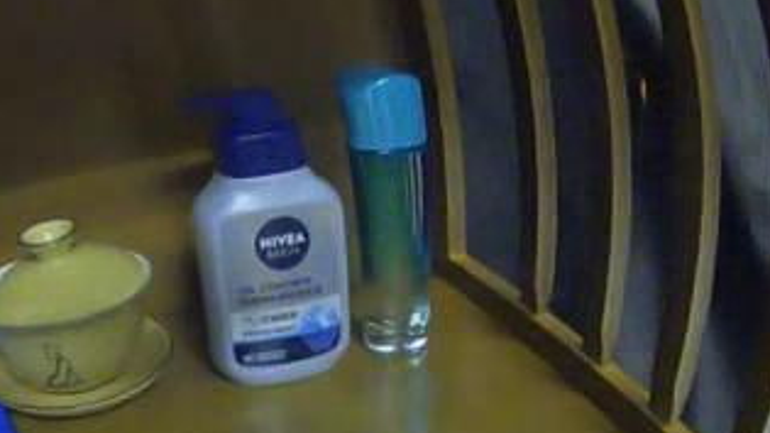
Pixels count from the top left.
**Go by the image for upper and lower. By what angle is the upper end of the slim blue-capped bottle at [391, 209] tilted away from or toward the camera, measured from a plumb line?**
3 degrees toward.

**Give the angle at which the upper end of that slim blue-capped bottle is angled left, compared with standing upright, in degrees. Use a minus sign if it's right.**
-1

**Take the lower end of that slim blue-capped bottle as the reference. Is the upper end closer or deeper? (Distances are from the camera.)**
Closer.

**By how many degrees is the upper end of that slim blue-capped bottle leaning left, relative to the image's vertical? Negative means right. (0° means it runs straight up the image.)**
2

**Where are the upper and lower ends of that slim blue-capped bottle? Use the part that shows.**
[379, 65] and [388, 354]

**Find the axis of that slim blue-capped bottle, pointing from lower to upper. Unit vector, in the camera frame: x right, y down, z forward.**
[0.02, -0.91, -0.42]

